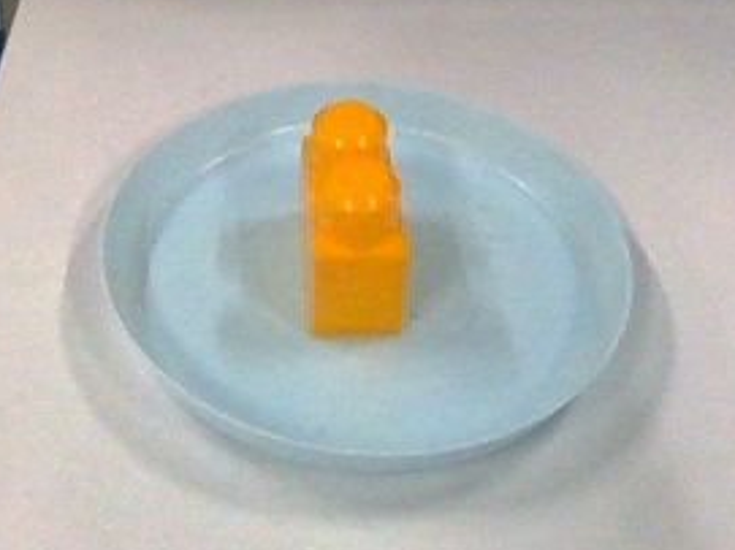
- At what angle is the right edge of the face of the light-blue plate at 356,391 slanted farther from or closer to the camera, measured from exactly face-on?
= 4 deg farther from the camera
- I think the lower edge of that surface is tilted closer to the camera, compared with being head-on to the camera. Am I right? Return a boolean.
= true
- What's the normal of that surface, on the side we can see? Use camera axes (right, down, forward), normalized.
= (0.06, -0.71, -0.71)
